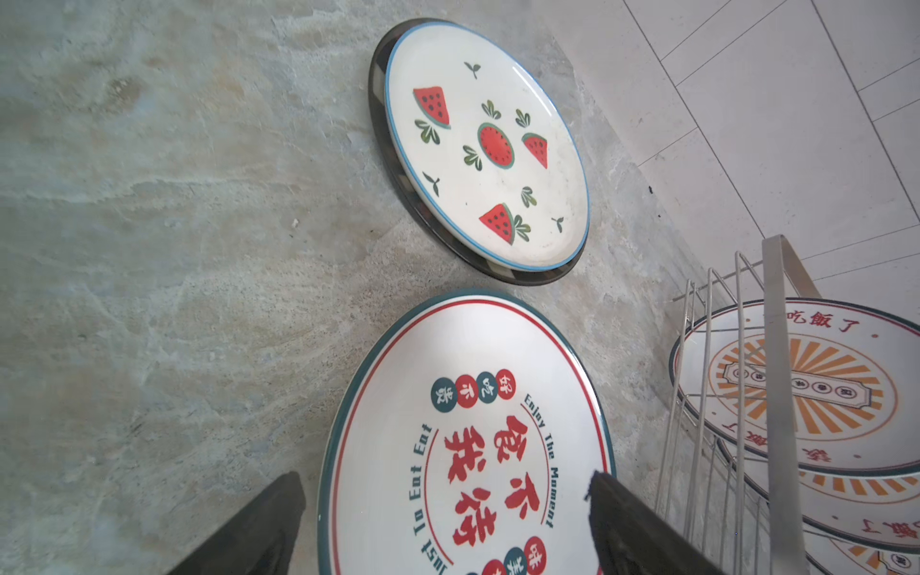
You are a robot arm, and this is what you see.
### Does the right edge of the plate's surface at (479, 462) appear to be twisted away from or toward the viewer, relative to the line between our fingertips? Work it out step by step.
Normal (right, down, forward): x=0.58, y=-0.29, z=-0.76
Line between the fingertips: x=1.00, y=0.00, z=0.06
Result: Away

